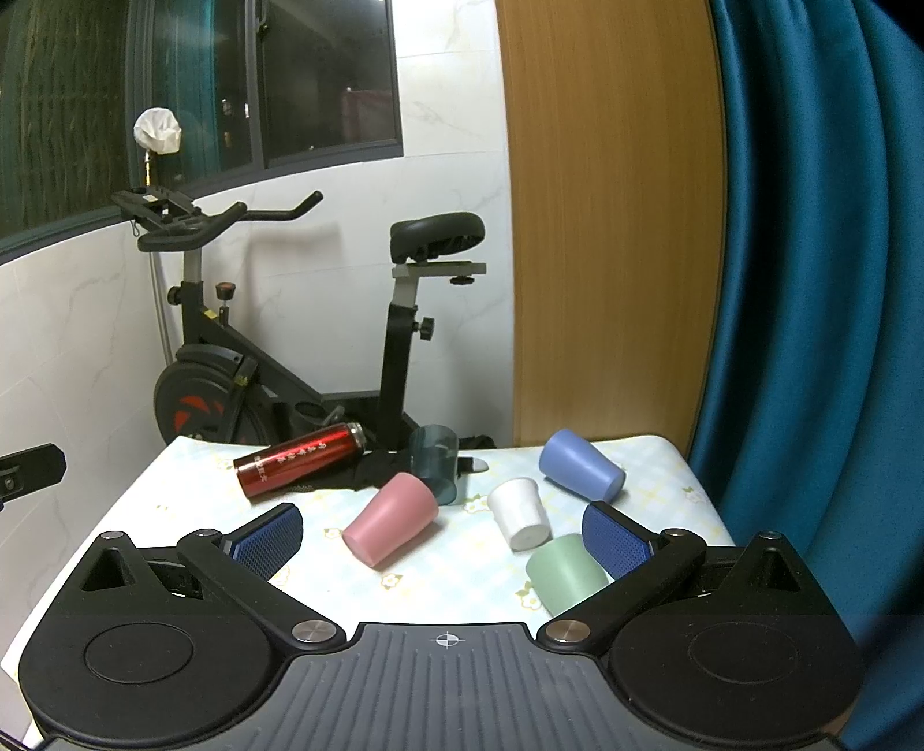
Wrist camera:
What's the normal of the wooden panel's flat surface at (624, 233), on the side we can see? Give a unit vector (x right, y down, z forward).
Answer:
x=-0.05, y=0.46, z=-0.89
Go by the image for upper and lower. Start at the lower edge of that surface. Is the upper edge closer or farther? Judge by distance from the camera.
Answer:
Closer.
